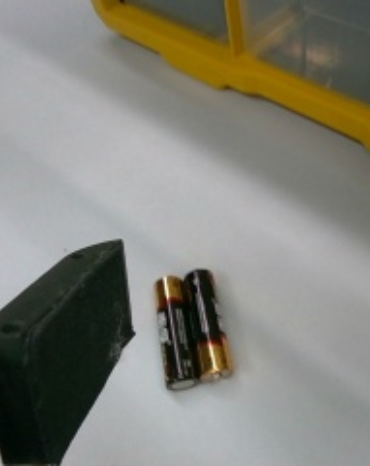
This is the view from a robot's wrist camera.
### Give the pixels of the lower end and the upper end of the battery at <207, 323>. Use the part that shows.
<217, 379> and <198, 270>

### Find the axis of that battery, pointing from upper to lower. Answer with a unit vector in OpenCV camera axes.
[0.14, 0.82, -0.56]

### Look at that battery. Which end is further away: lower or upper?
upper

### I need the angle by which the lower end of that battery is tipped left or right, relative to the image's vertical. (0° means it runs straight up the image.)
10 deg right

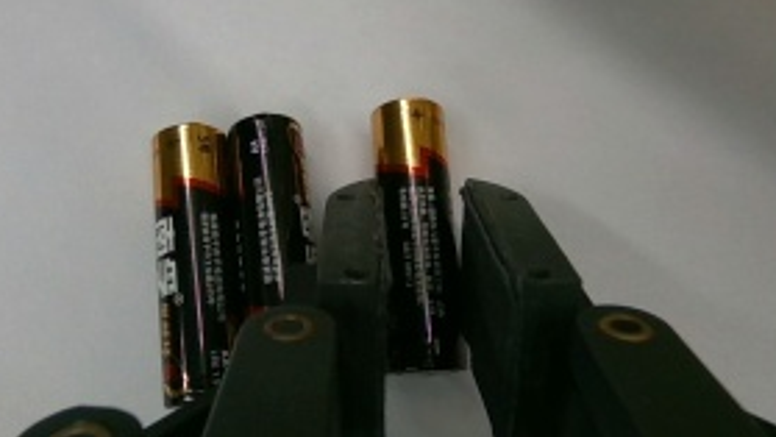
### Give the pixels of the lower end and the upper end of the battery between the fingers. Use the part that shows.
<428, 370> and <407, 98>

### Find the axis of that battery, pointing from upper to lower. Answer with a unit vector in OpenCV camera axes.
[0.06, 0.97, -0.24]

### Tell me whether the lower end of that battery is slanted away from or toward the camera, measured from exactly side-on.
toward

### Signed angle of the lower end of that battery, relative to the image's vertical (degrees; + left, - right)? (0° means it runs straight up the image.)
-4

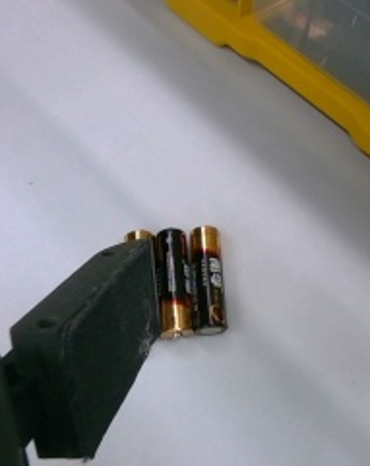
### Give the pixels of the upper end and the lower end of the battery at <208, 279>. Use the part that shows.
<205, 226> and <211, 333>

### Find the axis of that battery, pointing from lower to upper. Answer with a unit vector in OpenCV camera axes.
[-0.03, -0.89, 0.45]

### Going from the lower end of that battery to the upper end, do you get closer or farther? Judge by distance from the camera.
farther

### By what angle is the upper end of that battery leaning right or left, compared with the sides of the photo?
3 deg left

